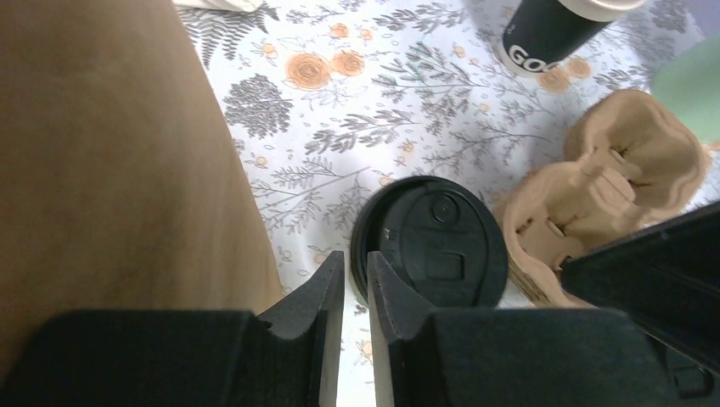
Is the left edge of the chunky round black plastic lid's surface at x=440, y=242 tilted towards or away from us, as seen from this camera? towards
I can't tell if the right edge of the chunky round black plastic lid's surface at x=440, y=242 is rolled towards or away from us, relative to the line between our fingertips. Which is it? away
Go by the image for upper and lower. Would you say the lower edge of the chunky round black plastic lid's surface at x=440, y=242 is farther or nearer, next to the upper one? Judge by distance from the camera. nearer
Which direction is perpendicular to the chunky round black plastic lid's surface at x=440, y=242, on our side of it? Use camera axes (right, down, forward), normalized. (0.23, -0.28, -0.93)
